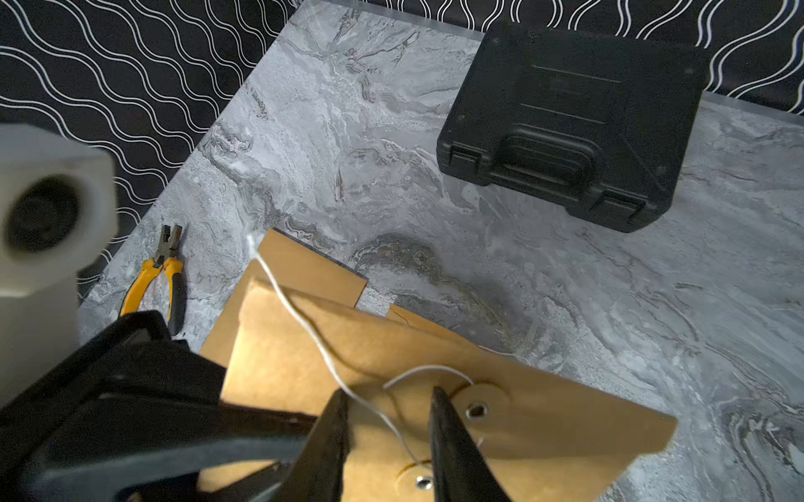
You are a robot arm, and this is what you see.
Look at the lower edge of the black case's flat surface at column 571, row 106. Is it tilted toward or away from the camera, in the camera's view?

Toward the camera.

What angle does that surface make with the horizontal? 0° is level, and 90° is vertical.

0 deg.

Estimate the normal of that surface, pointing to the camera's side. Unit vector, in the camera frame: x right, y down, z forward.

x=-0.17, y=-0.29, z=-0.94

